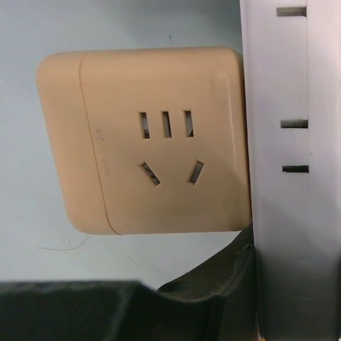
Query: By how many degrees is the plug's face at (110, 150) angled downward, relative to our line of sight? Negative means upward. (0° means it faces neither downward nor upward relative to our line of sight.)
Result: 11
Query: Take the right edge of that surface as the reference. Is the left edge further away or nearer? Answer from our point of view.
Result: Further away
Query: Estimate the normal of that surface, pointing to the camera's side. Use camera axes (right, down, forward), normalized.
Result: x=-0.34, y=0.22, z=-0.91
